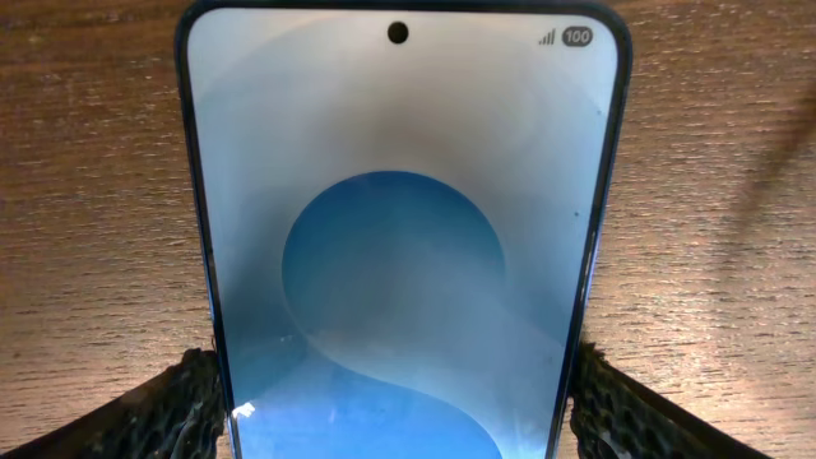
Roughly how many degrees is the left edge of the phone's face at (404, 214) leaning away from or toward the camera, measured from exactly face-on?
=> 3° away
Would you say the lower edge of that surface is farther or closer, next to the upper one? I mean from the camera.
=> Farther
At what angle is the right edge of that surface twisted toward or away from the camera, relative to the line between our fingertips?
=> 2° toward
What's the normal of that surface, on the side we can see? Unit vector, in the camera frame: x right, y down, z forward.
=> (-0.04, 0.31, -0.95)
